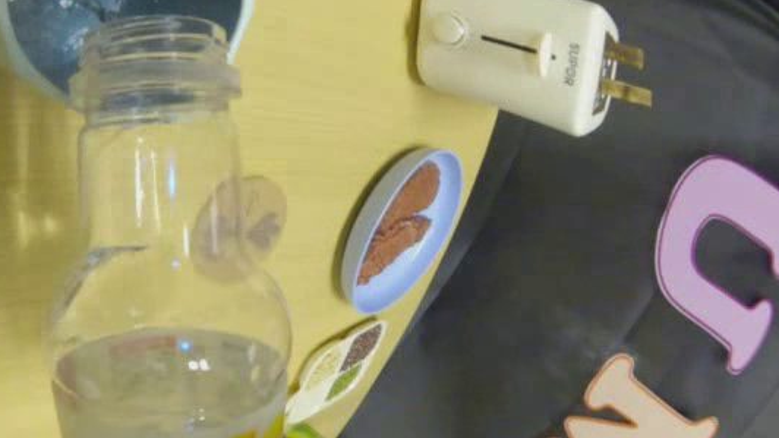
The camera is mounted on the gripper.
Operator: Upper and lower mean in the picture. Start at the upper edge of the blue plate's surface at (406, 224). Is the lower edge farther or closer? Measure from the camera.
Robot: farther
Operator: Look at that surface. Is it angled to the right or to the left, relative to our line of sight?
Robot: to the right
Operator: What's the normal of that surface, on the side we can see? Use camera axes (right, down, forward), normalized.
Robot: (0.80, 0.41, -0.44)
